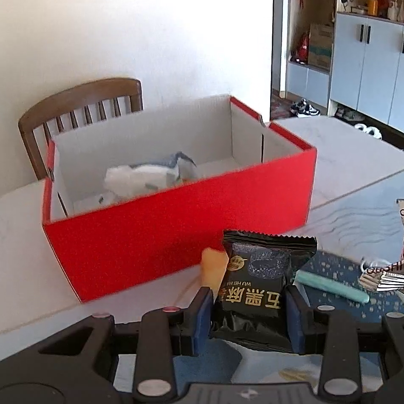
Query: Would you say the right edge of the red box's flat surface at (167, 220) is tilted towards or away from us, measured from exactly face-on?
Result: Away.
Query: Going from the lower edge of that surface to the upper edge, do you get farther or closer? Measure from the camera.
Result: Closer.
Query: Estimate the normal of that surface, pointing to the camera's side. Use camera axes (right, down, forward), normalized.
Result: (0.38, 0.56, -0.74)
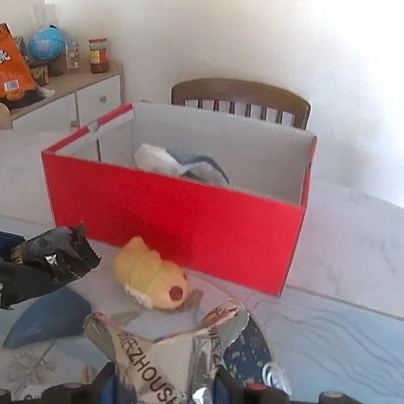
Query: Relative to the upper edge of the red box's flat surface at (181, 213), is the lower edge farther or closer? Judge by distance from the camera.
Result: Farther.
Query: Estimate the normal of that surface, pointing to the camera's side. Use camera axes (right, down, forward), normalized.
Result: (-0.33, 0.51, -0.79)
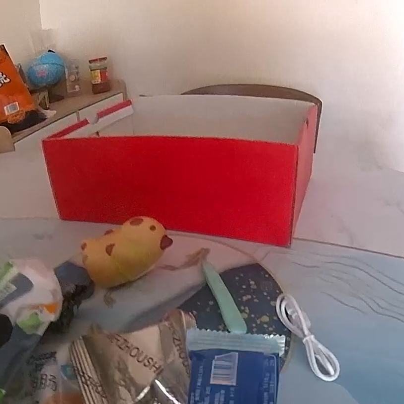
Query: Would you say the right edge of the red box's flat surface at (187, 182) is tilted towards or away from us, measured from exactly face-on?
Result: Towards.
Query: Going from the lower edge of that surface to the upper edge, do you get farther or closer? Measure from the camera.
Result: Closer.
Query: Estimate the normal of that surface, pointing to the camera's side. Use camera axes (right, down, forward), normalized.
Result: (-0.33, 0.48, -0.82)
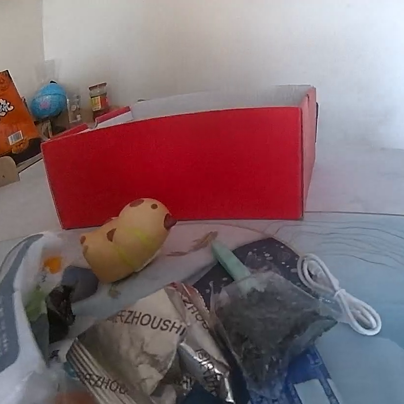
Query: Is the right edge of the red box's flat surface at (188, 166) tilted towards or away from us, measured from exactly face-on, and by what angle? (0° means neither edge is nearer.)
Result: Towards by 21 degrees.
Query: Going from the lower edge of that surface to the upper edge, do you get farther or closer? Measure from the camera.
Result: Closer.
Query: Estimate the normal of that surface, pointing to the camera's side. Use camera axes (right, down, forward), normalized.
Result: (-0.29, 0.44, -0.85)
